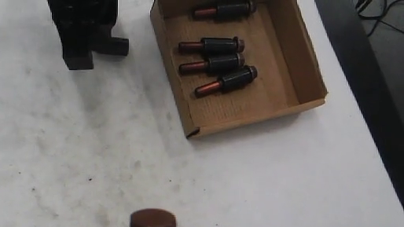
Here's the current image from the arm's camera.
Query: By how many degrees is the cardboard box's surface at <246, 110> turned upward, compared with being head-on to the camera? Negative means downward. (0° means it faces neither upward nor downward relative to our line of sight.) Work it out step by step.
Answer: Normal (right, down, forward): [0.33, -0.30, -0.89]
Result: 20
